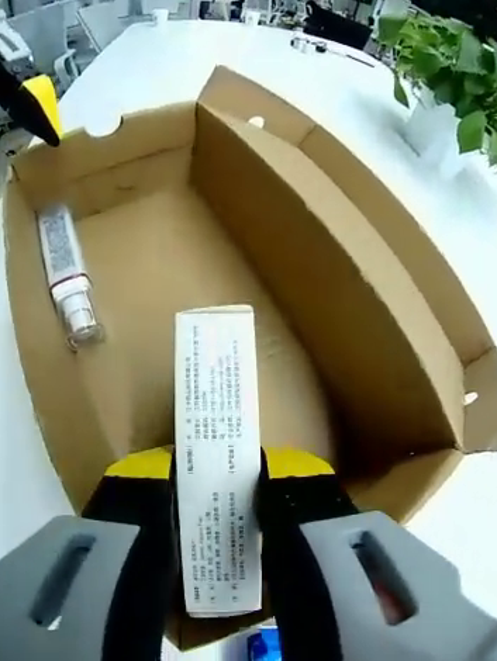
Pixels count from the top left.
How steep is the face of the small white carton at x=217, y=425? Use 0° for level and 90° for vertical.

6 deg

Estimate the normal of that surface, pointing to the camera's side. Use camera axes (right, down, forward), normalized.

x=0.15, y=-0.29, z=-0.95

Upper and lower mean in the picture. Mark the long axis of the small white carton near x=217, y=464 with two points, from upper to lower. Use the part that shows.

x=214, y=306 and x=222, y=618

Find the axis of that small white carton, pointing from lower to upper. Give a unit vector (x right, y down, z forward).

x=-0.06, y=-0.95, z=0.30

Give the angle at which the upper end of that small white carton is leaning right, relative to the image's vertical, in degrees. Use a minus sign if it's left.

-2

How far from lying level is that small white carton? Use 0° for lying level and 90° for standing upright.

4 deg

